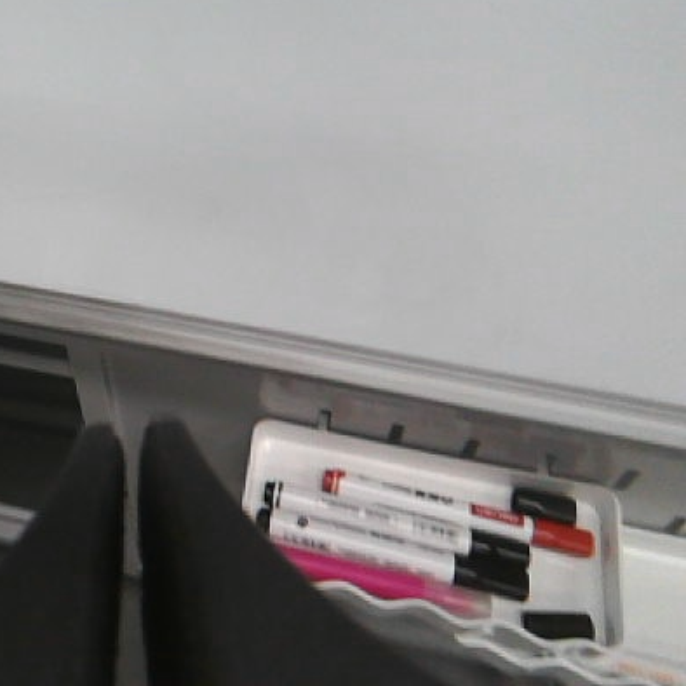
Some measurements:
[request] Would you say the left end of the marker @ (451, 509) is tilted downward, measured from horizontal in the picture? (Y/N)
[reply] N
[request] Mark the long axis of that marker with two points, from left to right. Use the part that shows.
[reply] (322, 477) and (595, 545)
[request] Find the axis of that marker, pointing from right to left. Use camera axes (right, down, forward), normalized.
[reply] (-0.98, -0.19, 0.02)
